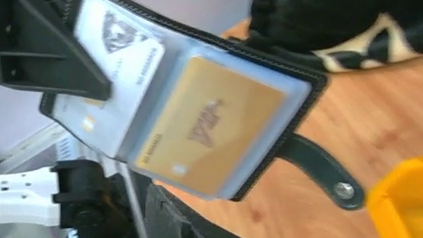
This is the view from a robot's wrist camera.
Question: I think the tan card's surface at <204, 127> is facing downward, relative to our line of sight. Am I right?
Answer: yes

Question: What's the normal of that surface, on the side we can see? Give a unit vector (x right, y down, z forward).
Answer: [-0.12, 0.48, -0.87]

